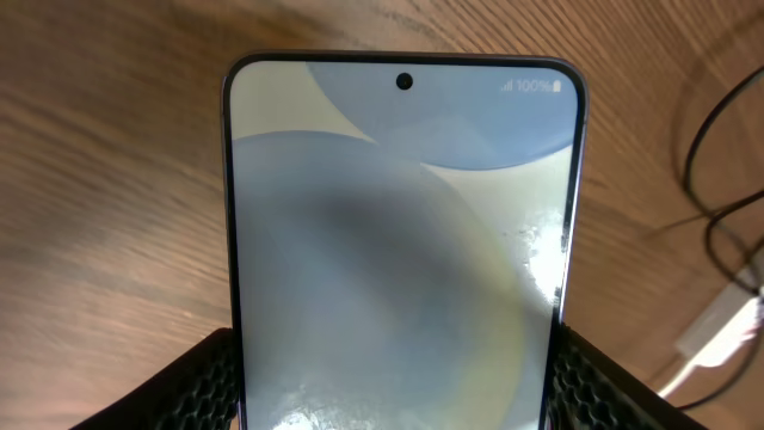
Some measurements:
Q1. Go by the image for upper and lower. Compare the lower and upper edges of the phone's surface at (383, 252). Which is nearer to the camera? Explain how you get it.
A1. Normal (right, down, forward): [-0.01, 0.22, -0.97]
Result: Upper

